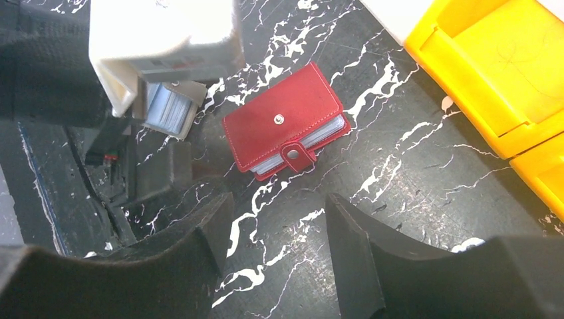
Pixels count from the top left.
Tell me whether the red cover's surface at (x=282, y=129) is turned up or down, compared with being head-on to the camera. Up.
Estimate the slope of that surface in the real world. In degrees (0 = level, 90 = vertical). 6 deg.
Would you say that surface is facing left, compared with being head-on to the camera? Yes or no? Yes.
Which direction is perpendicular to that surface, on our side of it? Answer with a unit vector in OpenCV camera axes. [-0.36, -0.28, -0.89]
